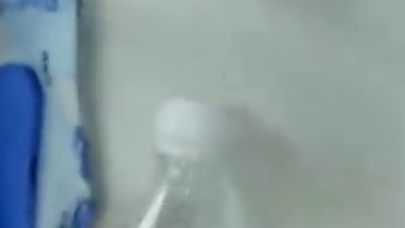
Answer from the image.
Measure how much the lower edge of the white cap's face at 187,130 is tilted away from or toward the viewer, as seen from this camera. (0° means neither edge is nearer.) 3 deg toward the viewer
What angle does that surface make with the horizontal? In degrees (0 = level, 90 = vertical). 4 deg
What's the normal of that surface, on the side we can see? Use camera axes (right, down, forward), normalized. (0.04, -0.10, -0.99)
